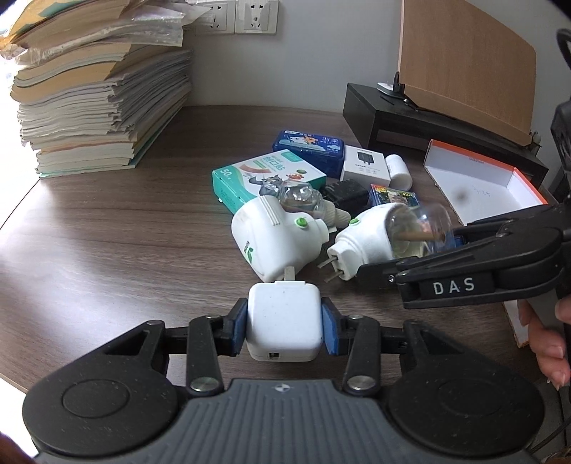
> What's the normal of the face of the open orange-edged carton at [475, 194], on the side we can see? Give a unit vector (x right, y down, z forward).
x=0.06, y=-0.72, z=-0.70
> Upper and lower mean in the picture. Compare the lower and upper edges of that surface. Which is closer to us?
The lower edge
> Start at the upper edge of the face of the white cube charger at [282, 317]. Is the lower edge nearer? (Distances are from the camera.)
Yes
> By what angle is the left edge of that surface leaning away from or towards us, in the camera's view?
Away from us by 1 degree
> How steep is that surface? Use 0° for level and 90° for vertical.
5 degrees
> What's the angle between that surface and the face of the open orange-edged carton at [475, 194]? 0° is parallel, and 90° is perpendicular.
4 degrees
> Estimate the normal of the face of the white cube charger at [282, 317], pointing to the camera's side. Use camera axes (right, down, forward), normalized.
x=0.00, y=-0.69, z=-0.73
